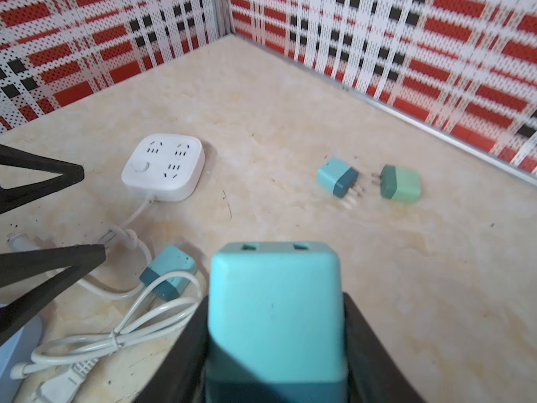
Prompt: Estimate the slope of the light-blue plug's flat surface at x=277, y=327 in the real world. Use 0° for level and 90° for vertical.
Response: 30 degrees.

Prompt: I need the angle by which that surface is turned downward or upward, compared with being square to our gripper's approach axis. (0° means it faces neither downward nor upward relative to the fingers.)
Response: Upward by 39 degrees.

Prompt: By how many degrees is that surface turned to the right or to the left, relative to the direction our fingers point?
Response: 0 degrees.

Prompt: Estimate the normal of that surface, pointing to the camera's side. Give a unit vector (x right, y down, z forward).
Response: x=-0.01, y=-0.08, z=-1.00

